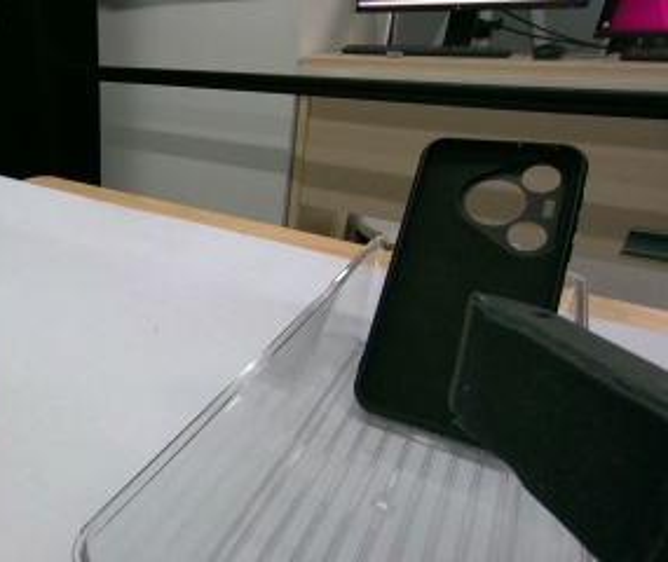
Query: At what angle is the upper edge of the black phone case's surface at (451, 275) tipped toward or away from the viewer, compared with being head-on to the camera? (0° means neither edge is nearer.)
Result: 23 deg away from the viewer.
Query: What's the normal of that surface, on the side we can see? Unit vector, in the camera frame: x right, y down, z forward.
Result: x=-0.10, y=-0.38, z=-0.92
